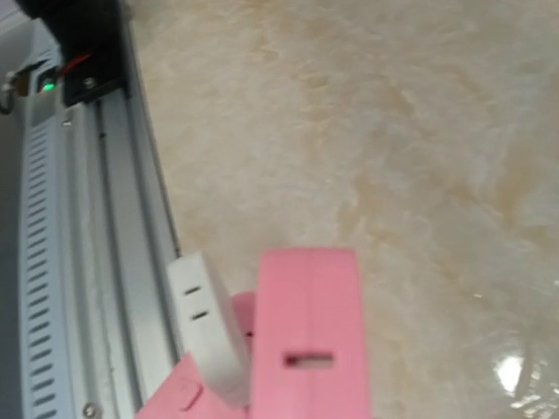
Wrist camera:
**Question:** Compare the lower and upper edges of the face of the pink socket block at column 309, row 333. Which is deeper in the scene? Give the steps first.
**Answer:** Normal (right, down, forward): [-0.08, -0.68, -0.72]
Result: upper

